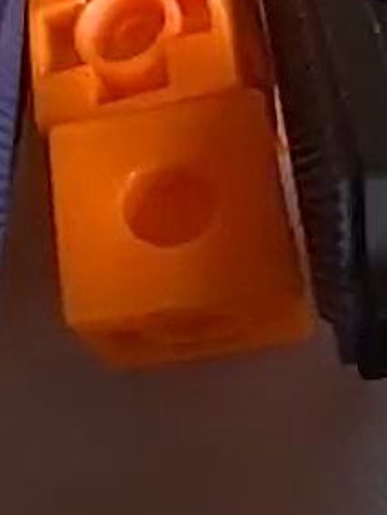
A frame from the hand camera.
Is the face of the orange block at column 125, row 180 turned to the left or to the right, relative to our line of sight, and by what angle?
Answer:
to the left by 8°
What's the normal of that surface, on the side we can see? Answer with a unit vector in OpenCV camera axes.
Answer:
[-0.07, 0.00, -1.00]
